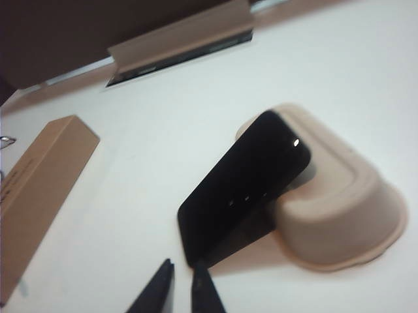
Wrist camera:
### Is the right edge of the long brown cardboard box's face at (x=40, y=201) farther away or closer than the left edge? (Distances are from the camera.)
farther away

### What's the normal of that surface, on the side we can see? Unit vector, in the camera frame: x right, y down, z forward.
x=0.89, y=-0.15, z=-0.43

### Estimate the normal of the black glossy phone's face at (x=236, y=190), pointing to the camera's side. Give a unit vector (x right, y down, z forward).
x=-0.76, y=-0.38, z=-0.52

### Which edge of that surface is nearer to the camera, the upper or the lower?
lower

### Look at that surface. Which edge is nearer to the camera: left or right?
right

